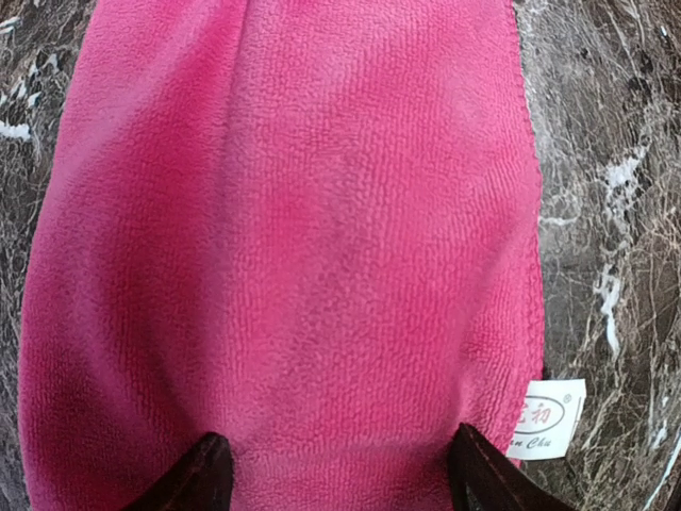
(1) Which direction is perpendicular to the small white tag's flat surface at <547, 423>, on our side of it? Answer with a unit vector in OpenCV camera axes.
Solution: x=0.08, y=-0.03, z=-1.00
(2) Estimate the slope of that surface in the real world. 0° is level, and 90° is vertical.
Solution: 4 degrees
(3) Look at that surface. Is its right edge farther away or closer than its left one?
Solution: farther away
